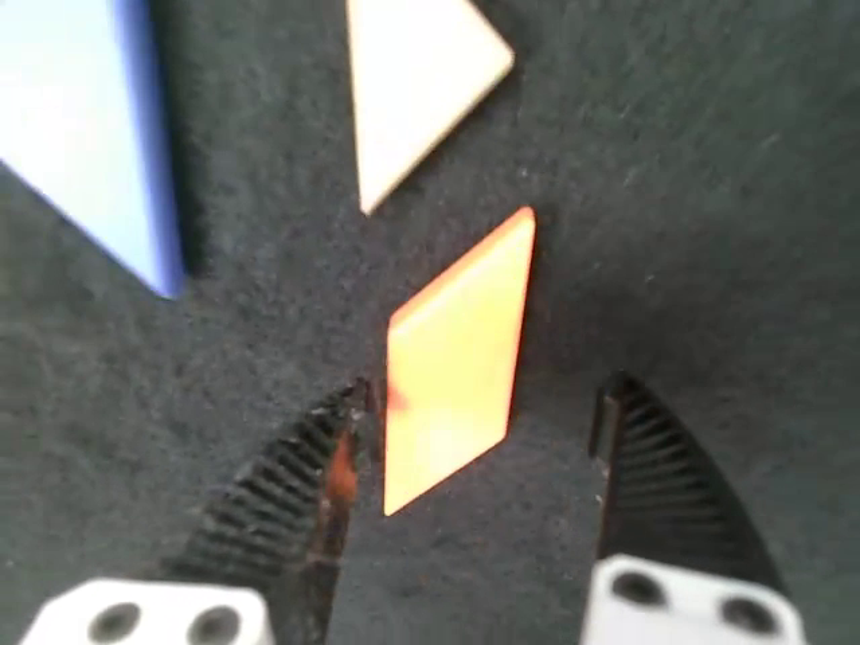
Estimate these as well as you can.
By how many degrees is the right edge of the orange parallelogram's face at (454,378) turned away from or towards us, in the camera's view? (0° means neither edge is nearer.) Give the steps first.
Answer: Normal (right, down, forward): [0.00, 0.49, -0.87]
Result: away from us by 2 degrees
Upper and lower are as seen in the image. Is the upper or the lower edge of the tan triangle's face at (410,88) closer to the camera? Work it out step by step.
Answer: Normal (right, down, forward): [-0.04, 0.49, -0.87]
Result: the upper edge
